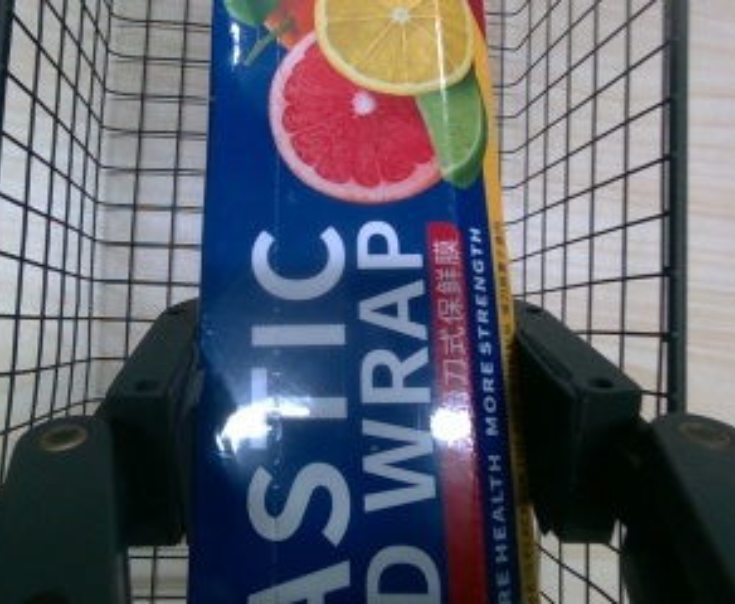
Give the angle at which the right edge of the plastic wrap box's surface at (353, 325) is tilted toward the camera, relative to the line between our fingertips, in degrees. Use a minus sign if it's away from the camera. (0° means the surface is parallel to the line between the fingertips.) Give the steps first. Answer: Normal (right, down, forward): x=0.13, y=-0.19, z=-0.97
Line between the fingertips: x=0.99, y=0.00, z=0.13
Result: 0
